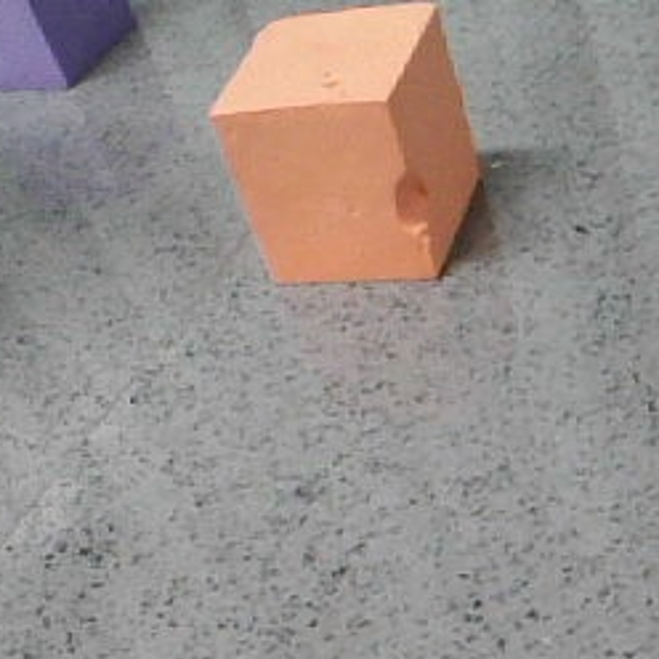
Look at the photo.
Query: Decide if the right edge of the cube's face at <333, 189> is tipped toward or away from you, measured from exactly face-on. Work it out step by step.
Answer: Normal (right, down, forward): x=-0.31, y=0.63, z=-0.72
Result: toward
